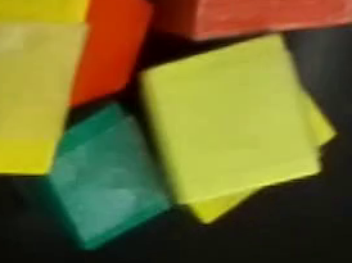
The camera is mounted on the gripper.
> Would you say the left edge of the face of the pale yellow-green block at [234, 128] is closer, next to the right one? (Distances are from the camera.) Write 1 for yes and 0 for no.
1
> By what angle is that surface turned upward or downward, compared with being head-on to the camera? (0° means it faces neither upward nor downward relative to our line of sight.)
downward by 15°
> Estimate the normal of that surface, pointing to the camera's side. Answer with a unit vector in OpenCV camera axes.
(0.43, 0.23, -0.87)
